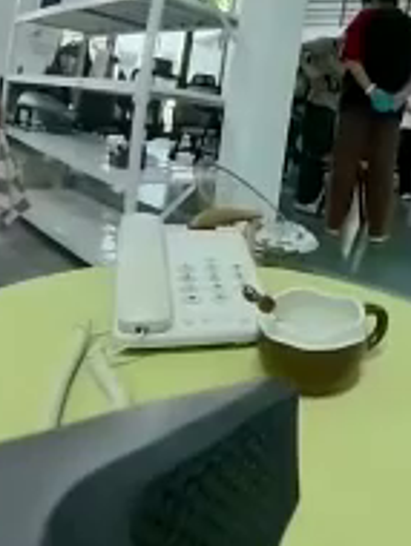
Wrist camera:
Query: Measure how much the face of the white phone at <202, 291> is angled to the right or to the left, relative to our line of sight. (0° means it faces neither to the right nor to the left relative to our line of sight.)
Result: 10 deg right.
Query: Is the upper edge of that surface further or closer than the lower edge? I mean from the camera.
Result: Further.
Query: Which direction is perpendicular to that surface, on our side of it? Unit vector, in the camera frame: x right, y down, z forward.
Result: x=0.11, y=-0.81, z=-0.57
